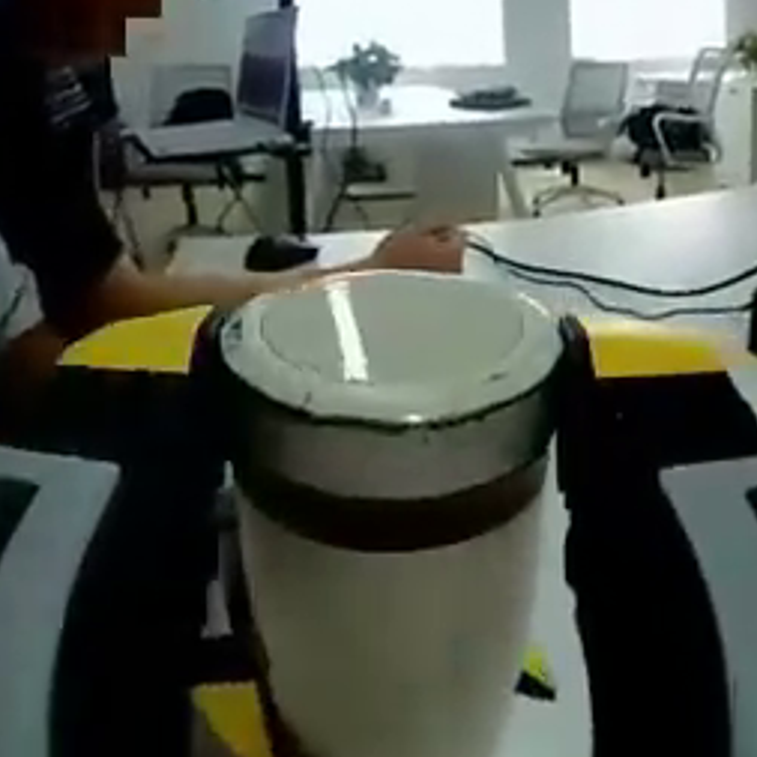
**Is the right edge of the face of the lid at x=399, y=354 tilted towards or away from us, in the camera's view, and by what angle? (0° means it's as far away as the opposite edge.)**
Away by 3°.

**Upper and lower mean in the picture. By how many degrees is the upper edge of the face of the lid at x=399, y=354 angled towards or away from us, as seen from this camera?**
Away by 54°.

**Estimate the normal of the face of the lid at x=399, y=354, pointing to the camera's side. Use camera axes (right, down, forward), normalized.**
(0.02, -0.78, -0.62)

